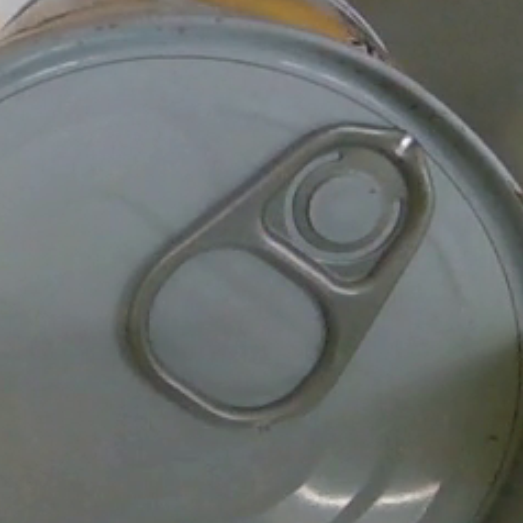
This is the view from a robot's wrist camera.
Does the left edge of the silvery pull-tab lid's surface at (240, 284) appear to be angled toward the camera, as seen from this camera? Yes.
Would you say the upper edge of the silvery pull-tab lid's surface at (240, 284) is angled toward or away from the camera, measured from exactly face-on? Toward.
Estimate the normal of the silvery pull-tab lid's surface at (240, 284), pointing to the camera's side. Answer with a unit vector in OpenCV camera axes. [0.15, 0.37, -0.92]
